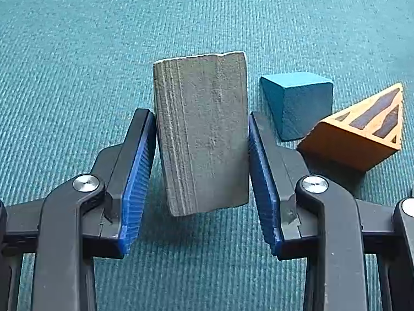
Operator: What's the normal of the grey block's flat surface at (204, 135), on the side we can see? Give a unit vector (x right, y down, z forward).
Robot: (0.19, 0.43, -0.88)
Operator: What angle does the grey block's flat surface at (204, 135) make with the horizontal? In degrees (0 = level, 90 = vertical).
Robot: 46°.
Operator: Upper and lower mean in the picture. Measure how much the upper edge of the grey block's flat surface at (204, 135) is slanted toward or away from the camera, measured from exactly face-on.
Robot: Toward by 22°.
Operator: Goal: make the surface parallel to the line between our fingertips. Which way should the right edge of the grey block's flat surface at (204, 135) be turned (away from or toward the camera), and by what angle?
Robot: Turn it toward the camera by 9°.
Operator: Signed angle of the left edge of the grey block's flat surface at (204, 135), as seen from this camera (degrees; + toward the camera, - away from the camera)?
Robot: 11
